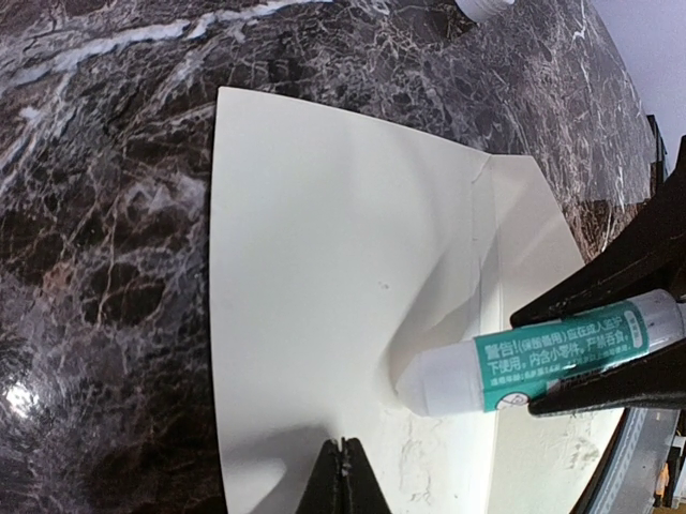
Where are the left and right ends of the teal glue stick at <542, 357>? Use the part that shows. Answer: <397, 394> and <684, 303>
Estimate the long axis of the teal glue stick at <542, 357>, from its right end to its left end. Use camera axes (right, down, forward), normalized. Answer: (-0.90, 0.30, 0.32)
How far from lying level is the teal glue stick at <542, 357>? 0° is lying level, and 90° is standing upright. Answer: 49 deg
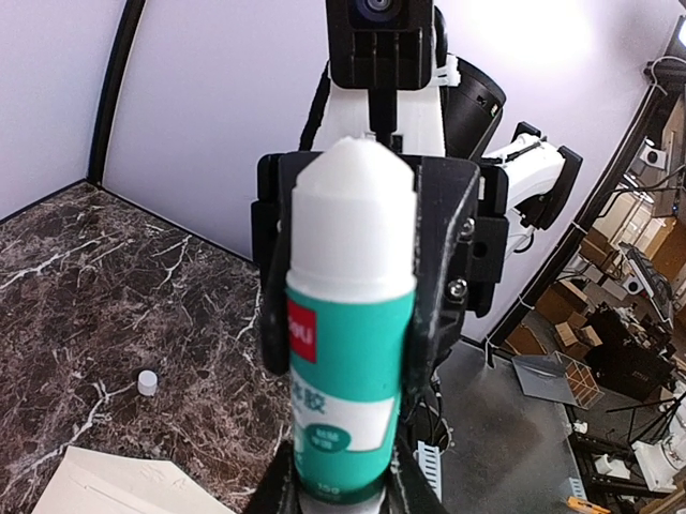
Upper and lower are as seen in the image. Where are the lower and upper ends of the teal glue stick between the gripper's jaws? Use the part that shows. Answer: <339, 508> and <356, 138>
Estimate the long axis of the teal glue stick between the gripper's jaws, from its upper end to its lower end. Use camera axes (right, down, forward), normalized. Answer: (-0.03, 0.97, 0.26)
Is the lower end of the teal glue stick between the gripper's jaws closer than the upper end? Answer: no
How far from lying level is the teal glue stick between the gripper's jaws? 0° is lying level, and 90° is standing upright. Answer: 63 deg
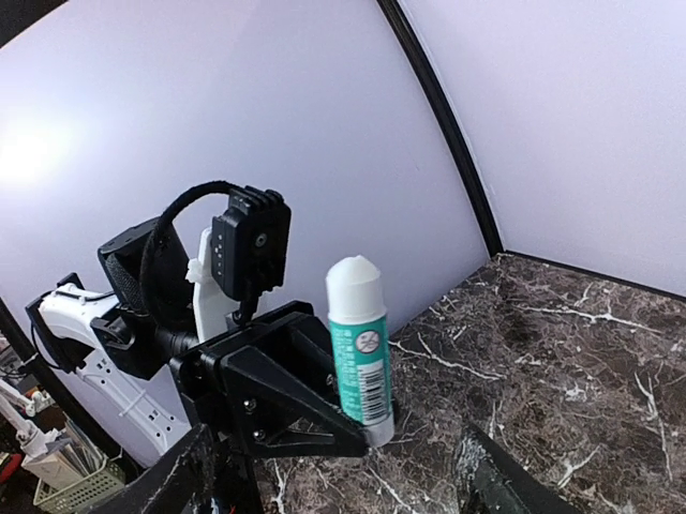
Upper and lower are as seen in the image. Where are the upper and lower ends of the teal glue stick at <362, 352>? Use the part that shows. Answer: <350, 257> and <373, 446>
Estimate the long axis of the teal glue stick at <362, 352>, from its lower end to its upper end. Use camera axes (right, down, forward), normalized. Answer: (-0.13, -0.96, -0.23)
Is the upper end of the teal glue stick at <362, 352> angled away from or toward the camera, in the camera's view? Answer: toward
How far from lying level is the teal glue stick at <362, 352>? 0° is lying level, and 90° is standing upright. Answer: 70 deg
